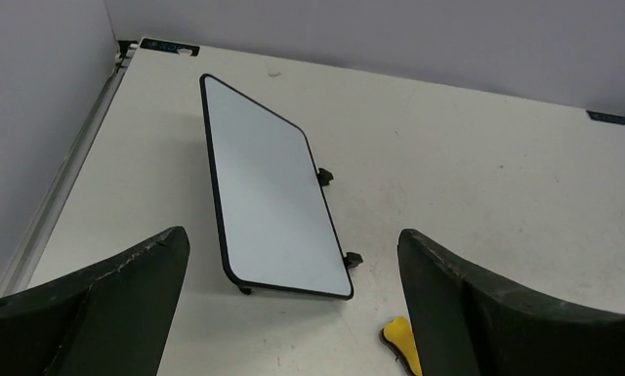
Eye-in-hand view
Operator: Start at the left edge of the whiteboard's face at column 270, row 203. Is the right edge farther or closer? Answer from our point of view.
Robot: farther
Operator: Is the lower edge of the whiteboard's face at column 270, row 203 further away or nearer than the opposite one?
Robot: nearer
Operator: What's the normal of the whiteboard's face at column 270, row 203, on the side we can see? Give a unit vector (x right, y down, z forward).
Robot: (0.74, -0.51, -0.44)
